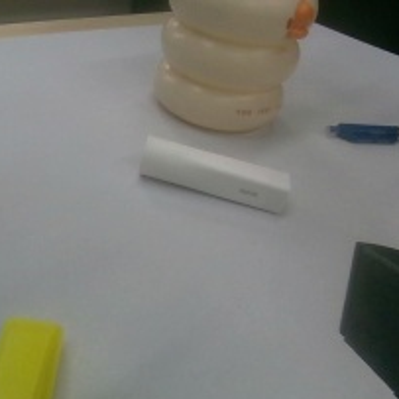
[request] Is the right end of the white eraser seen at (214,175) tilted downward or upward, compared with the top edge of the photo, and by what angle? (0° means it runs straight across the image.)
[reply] down by 16°
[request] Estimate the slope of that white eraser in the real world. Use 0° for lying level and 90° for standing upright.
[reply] 2°
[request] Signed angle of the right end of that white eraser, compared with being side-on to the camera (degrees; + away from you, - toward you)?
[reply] 4
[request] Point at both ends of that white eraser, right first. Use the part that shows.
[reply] (289,197) and (143,154)
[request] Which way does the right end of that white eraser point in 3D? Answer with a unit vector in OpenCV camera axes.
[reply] [0.95, 0.30, 0.05]
